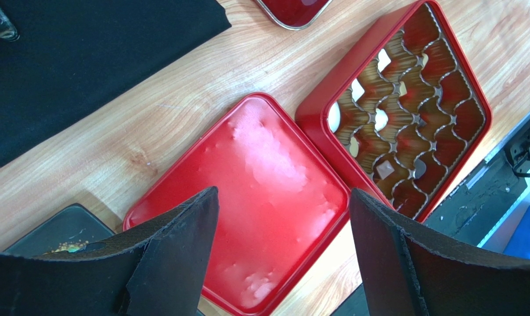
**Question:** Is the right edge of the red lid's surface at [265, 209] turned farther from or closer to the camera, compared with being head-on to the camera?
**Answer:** farther

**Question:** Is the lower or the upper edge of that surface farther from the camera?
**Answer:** lower

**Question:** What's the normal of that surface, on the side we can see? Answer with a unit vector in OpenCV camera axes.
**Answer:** x=0.34, y=0.13, z=-0.93

